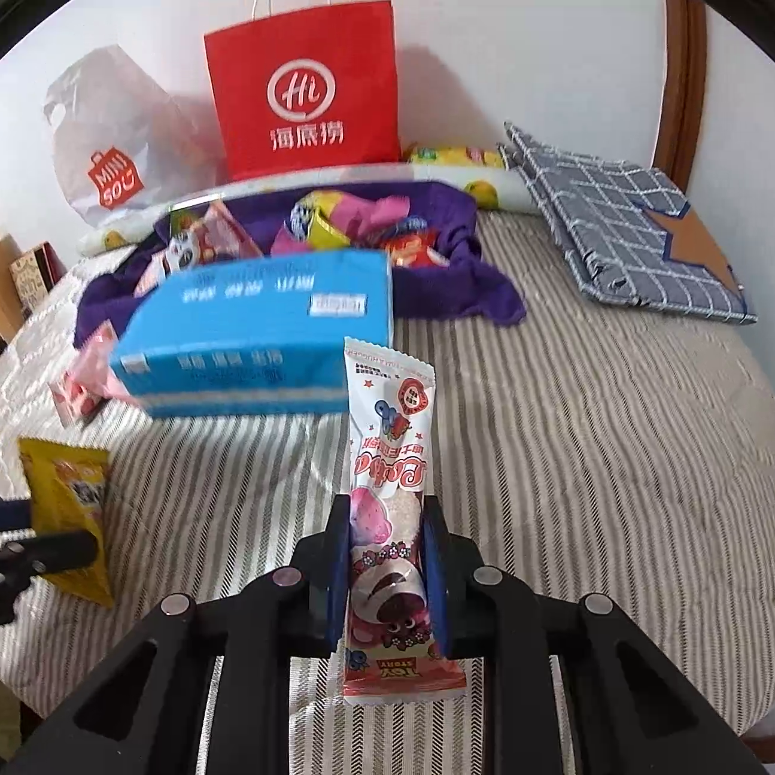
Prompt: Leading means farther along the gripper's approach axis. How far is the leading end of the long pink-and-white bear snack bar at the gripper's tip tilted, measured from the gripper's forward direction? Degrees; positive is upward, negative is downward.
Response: 53

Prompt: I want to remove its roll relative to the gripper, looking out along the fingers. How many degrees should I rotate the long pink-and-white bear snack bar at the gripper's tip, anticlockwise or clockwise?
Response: 0 degrees

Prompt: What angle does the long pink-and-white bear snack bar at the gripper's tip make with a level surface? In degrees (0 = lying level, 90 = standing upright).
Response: 15 degrees

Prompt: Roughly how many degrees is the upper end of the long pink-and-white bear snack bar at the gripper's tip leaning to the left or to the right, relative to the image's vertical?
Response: 0 degrees

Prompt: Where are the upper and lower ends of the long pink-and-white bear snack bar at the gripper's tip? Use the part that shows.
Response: (389, 337) and (389, 705)

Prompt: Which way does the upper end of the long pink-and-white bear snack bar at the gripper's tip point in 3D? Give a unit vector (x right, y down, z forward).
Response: (0.00, -0.90, 0.44)

